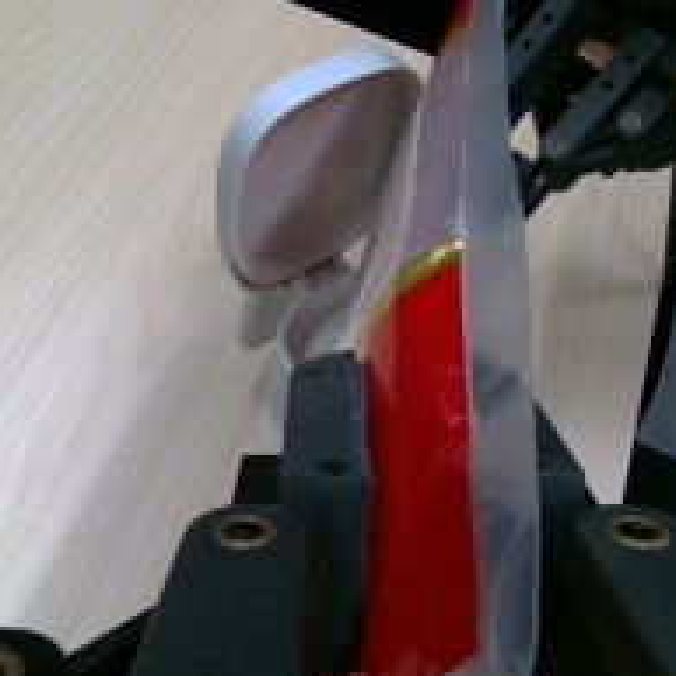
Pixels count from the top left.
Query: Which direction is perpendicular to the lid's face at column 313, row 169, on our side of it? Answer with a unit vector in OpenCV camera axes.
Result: (0.63, 0.68, -0.37)
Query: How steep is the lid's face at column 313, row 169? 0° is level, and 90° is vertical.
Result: 88°.
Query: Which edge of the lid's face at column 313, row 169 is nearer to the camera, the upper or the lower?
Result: Upper.
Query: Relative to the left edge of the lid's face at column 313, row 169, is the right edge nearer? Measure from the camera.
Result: No.
